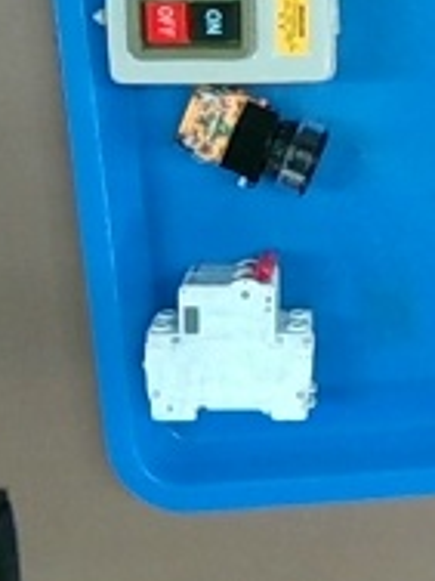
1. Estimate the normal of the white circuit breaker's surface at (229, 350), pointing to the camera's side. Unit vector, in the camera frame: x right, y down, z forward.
[-0.05, 0.29, -0.96]
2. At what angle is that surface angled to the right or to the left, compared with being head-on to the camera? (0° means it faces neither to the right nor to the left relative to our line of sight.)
Left by 3°
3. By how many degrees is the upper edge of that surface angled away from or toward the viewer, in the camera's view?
Toward by 19°
